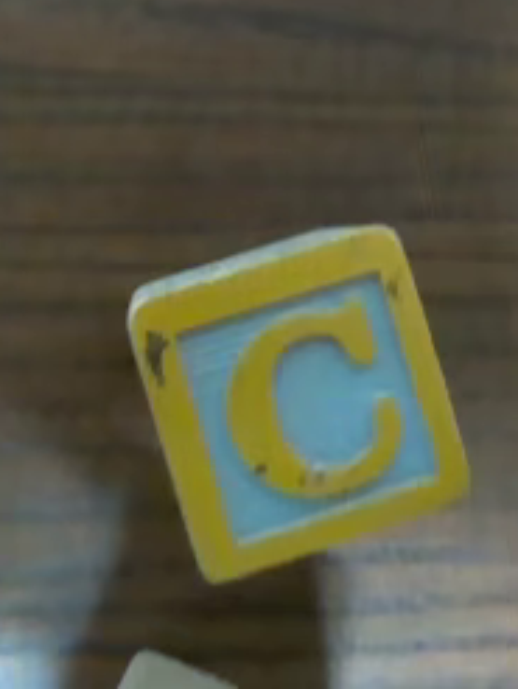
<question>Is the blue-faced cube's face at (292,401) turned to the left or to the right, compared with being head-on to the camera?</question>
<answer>Right.</answer>
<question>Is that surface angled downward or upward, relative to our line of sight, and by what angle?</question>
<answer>Down by 11°.</answer>
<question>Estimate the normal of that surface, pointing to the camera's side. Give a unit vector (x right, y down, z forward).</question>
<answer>(0.13, 0.13, -0.98)</answer>
